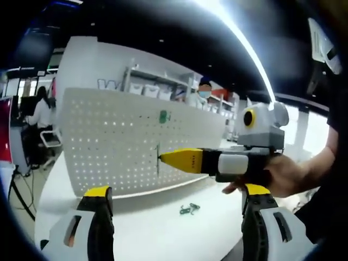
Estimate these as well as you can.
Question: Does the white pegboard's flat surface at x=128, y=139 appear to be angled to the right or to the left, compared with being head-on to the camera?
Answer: To the right

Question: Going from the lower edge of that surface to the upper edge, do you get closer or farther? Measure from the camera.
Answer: Closer

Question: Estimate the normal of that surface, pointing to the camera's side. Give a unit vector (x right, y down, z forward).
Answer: (0.56, 0.24, -0.79)

